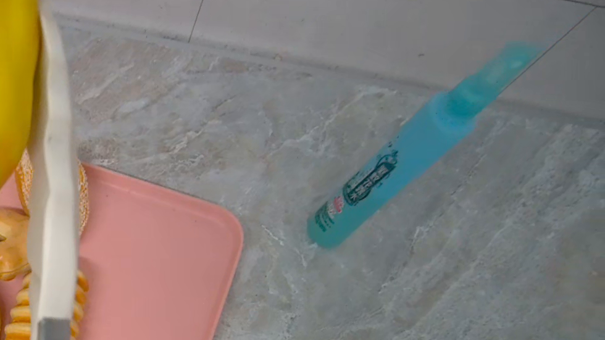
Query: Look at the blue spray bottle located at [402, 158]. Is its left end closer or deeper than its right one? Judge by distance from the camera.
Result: Deeper
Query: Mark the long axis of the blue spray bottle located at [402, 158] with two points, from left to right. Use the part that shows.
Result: [313, 241] and [529, 43]
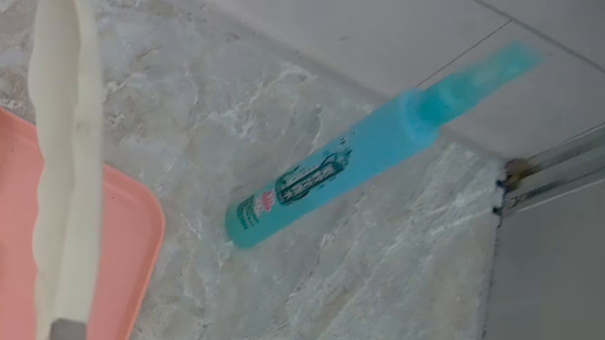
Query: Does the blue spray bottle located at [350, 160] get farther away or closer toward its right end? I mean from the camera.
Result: Closer
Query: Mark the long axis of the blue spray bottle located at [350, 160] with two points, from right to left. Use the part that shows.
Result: [532, 46] and [229, 237]
